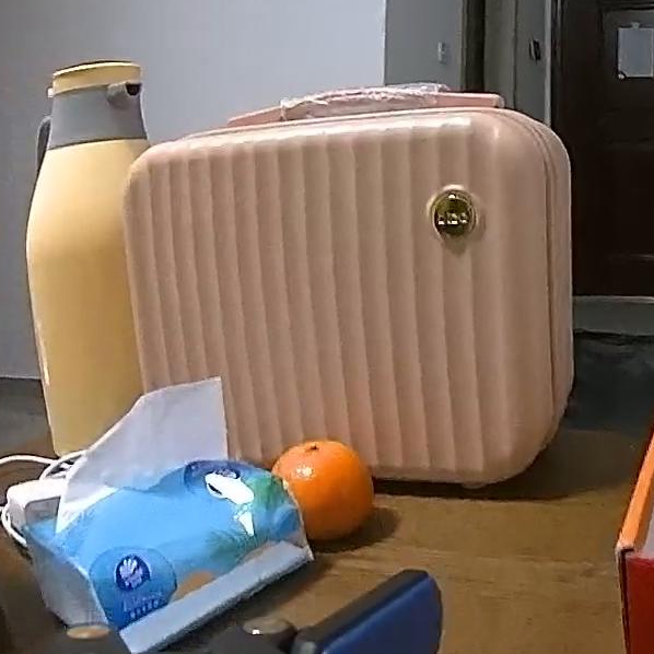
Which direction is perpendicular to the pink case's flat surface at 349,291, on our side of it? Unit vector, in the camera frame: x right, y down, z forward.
[-0.43, 0.22, -0.87]
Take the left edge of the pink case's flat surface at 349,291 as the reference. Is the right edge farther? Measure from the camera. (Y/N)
N
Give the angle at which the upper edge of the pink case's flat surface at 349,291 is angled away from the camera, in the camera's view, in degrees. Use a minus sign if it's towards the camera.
-11
